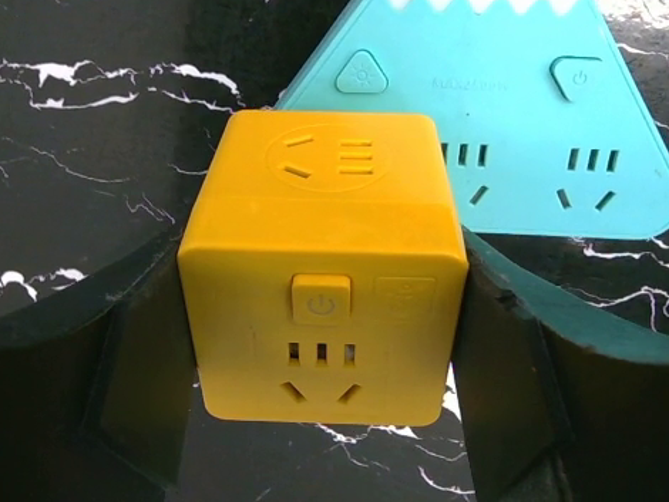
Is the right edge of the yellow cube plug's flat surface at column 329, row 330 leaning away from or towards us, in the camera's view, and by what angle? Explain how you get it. Normal (right, down, forward): (-0.04, 0.61, -0.79)
Result: 4 deg towards
